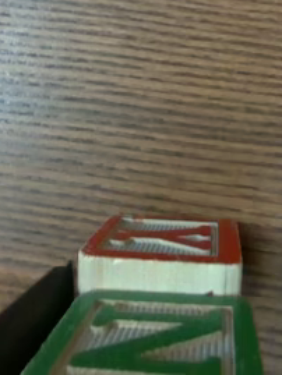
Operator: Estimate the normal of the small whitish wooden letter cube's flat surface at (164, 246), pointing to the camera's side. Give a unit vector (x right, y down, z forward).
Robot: x=0.04, y=-0.97, z=-0.22
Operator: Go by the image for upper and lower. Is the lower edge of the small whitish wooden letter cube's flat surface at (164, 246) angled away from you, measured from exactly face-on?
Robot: No.
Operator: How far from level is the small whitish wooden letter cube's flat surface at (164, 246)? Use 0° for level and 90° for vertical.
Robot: 89 degrees.
